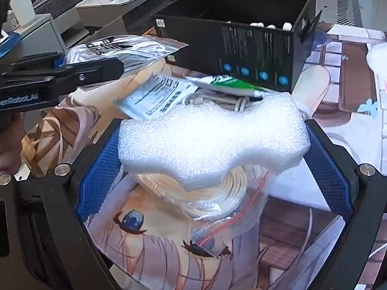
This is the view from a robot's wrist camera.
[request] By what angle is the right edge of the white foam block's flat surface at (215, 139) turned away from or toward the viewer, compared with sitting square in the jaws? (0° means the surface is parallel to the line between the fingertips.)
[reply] 1° away.
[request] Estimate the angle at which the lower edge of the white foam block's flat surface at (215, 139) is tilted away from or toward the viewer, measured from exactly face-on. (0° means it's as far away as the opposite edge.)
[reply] 26° toward.
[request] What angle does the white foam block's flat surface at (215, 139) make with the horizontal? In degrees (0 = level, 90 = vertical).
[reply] 15°.
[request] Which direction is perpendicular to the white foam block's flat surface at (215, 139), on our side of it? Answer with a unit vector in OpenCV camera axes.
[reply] (-0.06, -0.41, -0.91)
